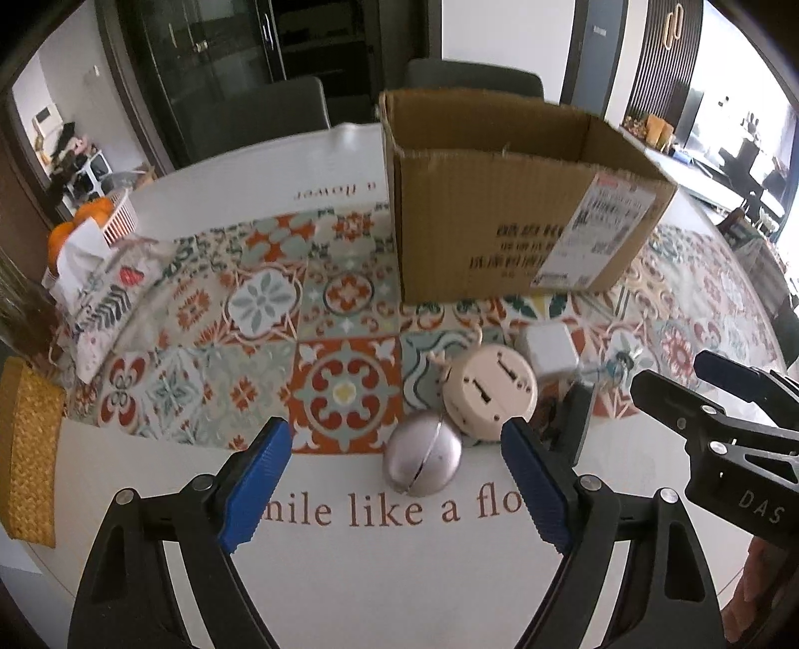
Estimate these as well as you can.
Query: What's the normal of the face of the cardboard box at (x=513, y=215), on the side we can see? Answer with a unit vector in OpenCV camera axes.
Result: [0.09, 0.86, -0.51]
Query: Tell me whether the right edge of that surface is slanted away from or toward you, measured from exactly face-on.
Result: away
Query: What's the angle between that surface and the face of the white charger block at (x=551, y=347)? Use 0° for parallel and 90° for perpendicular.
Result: 89 deg
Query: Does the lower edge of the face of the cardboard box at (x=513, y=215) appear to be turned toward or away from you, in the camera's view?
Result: away
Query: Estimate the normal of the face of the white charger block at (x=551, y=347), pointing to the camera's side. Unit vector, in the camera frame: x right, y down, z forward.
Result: [-0.02, -0.49, -0.87]
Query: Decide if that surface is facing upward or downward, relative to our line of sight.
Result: up
